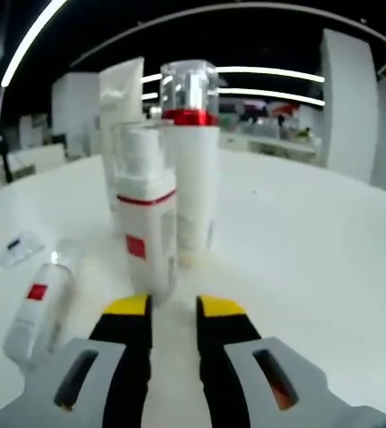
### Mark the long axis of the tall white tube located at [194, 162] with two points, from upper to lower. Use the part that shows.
[188, 60] and [195, 266]

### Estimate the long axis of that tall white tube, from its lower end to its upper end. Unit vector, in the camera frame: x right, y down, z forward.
x=-0.02, y=-0.92, z=-0.39

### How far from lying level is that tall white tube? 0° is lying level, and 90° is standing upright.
85°.

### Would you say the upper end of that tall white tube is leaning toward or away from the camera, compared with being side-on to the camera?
Toward.

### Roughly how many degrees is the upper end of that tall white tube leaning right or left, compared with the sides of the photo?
2° left.

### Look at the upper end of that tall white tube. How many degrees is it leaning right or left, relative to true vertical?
3° left.

